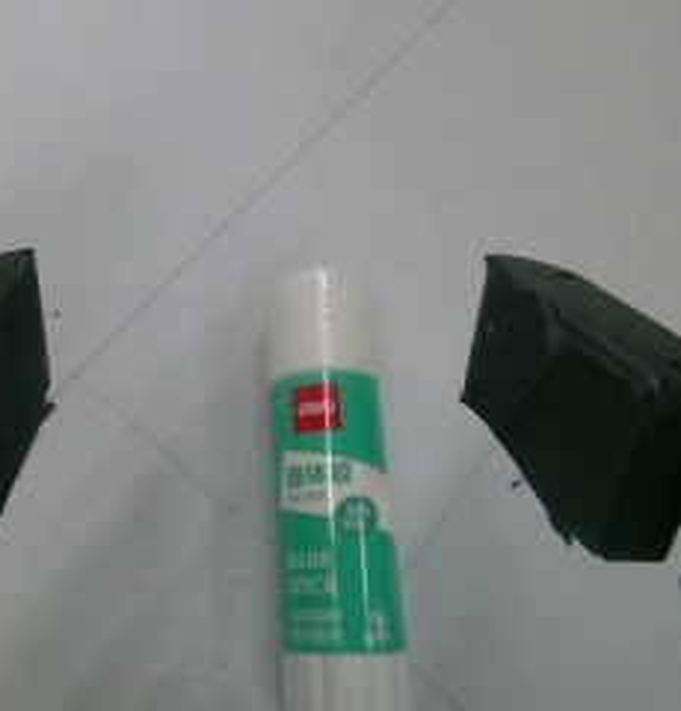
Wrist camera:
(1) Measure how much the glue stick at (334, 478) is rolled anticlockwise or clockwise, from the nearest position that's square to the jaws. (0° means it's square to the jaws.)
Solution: 0 deg.
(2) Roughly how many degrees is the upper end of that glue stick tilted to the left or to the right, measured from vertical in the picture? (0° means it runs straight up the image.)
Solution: 4 deg to the left.
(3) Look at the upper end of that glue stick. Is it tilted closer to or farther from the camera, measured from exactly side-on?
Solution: Farther from the camera.
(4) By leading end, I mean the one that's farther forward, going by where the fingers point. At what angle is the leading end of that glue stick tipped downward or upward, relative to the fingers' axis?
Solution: 51 deg upward.
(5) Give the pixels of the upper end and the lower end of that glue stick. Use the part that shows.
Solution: (320, 271) and (349, 710)
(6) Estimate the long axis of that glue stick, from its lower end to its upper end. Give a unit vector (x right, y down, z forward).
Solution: (-0.07, -0.93, 0.35)
